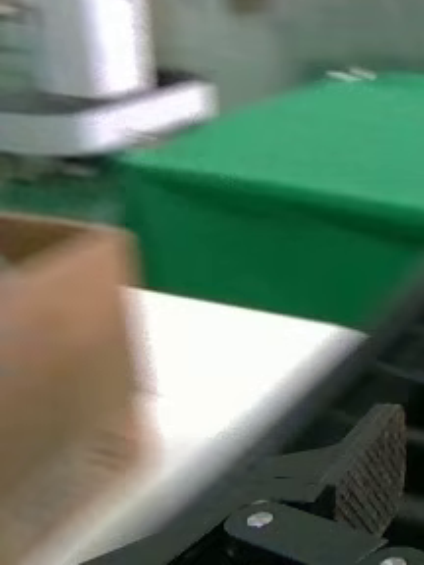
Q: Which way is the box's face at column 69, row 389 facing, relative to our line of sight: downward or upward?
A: Down.
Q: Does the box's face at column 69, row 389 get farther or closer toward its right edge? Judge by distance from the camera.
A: Farther.
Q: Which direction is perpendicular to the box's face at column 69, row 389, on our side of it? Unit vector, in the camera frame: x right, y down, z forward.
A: x=0.79, y=0.18, z=-0.59
